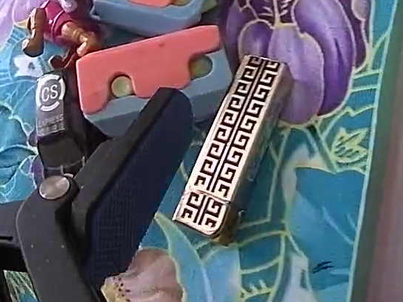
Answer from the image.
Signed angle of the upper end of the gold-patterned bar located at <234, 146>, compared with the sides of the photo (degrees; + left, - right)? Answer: -22
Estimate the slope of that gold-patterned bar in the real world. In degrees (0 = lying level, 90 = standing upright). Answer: 4 degrees
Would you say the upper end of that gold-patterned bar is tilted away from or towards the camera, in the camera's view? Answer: Away
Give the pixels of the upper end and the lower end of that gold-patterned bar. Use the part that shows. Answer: <271, 58> and <200, 233>
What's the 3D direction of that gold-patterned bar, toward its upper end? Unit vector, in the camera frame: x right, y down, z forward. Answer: (0.41, -0.90, 0.16)
